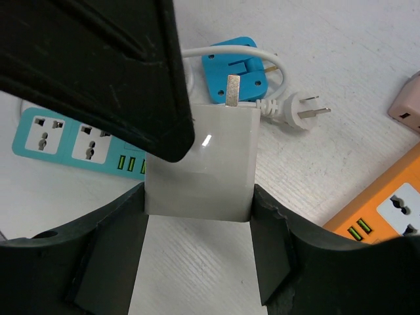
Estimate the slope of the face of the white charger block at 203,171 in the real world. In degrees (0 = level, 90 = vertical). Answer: 18 degrees
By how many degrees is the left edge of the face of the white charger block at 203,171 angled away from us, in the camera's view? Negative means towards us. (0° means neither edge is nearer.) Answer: 4
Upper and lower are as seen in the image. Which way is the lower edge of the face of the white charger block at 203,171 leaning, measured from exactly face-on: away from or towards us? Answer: away
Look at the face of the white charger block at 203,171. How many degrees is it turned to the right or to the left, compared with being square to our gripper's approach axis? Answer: left by 4 degrees
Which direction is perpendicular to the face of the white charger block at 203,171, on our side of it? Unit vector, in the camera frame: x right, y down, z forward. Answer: (-0.05, 0.12, -0.99)
